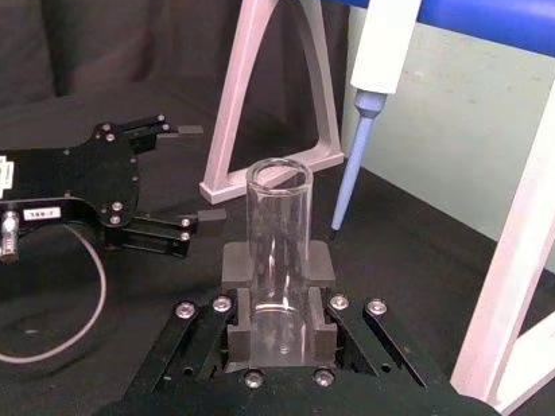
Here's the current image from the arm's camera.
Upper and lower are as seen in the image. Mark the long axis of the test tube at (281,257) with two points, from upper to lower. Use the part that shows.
(278,159) and (285,366)
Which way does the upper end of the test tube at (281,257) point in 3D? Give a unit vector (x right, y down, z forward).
[-0.03, -0.89, -0.45]
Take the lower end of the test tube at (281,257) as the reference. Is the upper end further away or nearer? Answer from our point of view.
Nearer.
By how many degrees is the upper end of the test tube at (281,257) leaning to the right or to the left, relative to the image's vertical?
Left by 2 deg.
